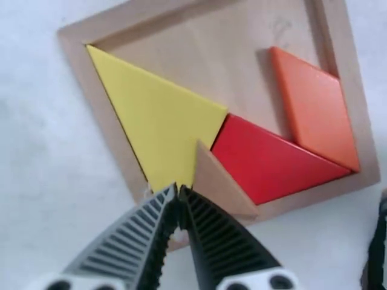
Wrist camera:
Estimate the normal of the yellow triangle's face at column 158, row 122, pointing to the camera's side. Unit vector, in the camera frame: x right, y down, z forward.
x=0.00, y=0.23, z=-0.97

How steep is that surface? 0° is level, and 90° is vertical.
1°

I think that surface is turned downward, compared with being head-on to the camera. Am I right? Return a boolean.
true

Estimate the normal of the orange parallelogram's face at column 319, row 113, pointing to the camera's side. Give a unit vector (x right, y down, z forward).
x=0.06, y=0.22, z=-0.97

